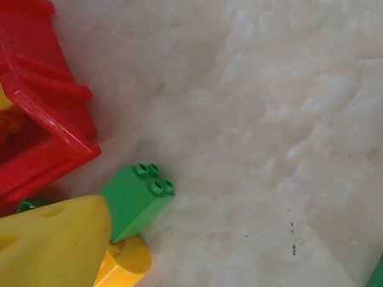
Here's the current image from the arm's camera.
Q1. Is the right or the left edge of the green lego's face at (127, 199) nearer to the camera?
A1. Right

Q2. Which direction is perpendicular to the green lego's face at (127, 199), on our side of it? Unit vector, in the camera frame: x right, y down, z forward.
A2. x=-0.34, y=-0.08, z=-0.94

